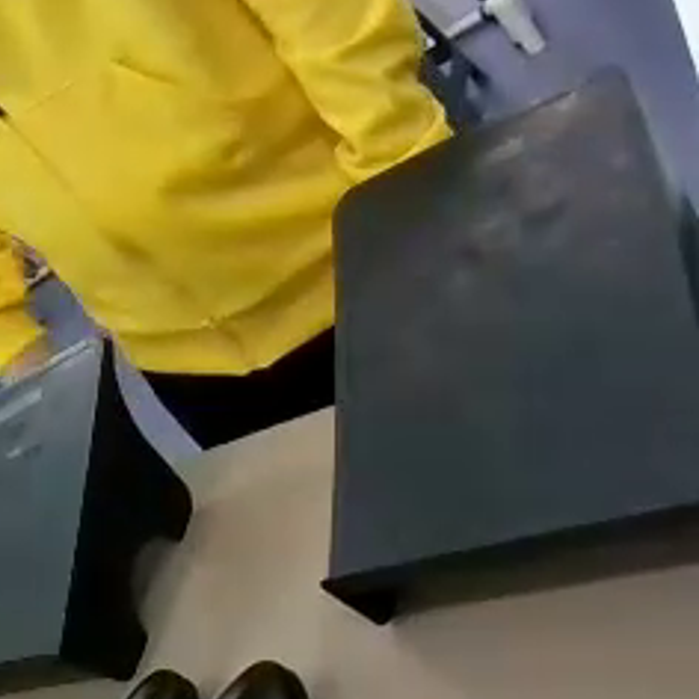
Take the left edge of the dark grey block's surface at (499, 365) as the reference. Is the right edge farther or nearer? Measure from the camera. nearer
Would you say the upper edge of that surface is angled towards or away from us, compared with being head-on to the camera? away
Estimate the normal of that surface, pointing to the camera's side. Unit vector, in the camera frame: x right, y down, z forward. [-0.62, -0.44, -0.64]
